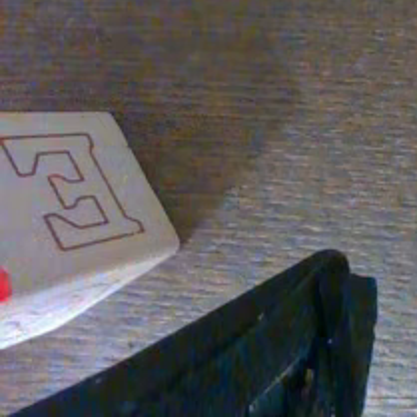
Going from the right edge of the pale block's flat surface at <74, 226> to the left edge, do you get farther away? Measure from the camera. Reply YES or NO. NO
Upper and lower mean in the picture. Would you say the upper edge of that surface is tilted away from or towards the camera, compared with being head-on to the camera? Away from the camera
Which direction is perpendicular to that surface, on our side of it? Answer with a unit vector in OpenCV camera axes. [0.68, -0.43, -0.59]
